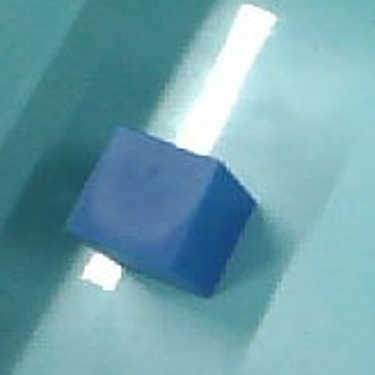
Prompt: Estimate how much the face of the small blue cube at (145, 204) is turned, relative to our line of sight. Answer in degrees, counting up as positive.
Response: 16

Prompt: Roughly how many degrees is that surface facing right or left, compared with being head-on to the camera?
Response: left by 22 deg

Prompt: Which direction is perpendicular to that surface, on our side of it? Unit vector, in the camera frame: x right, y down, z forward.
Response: [-0.34, -0.27, -0.90]

